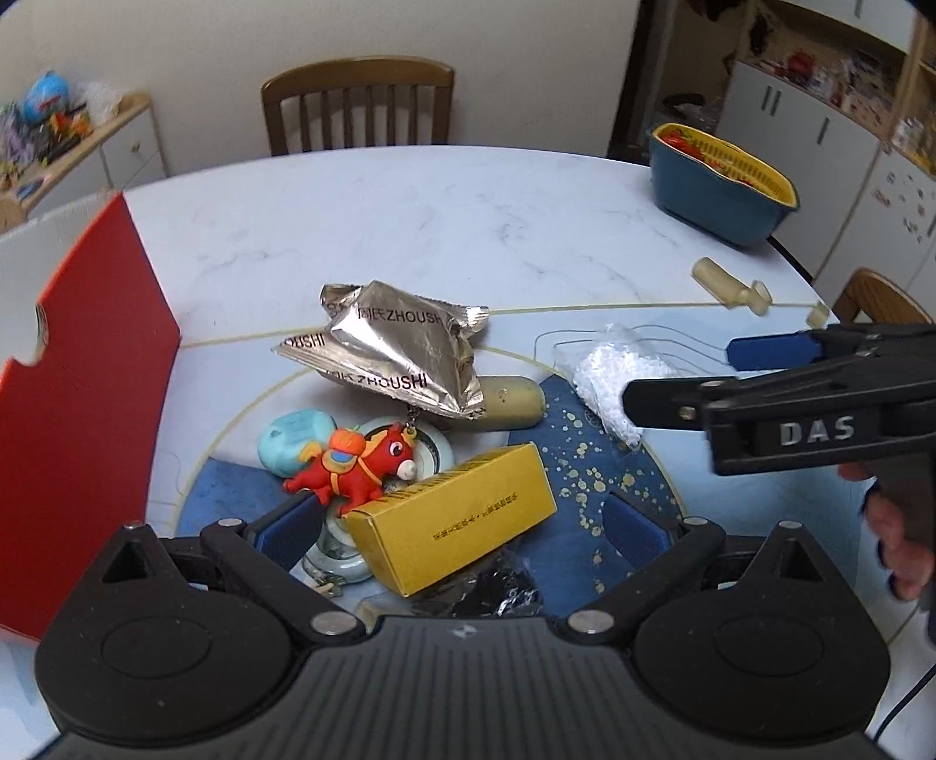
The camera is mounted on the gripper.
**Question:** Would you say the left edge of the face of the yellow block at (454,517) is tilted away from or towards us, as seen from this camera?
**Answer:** Towards.

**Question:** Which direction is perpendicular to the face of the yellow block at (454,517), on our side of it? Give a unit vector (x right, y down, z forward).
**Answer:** x=0.46, y=-0.28, z=-0.85

